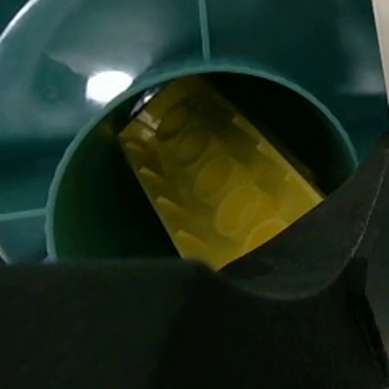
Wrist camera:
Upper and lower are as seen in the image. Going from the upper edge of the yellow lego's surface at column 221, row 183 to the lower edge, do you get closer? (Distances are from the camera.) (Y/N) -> Y
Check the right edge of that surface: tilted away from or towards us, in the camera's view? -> towards us
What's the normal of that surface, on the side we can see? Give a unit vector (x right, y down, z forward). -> (-0.61, -0.44, -0.66)
